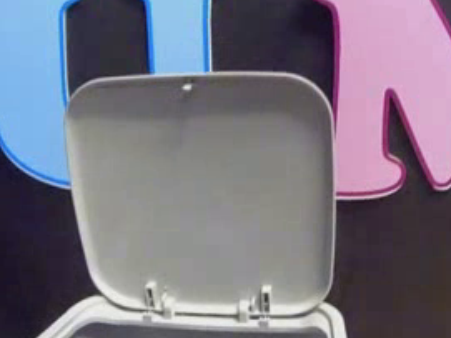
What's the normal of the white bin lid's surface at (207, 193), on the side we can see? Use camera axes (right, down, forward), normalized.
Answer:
[-0.15, 0.30, -0.94]
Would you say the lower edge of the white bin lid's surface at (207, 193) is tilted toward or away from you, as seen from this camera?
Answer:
Away
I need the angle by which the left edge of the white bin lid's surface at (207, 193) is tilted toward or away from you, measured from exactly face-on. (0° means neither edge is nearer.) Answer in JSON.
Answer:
{"direction": "away", "degrees": 11}
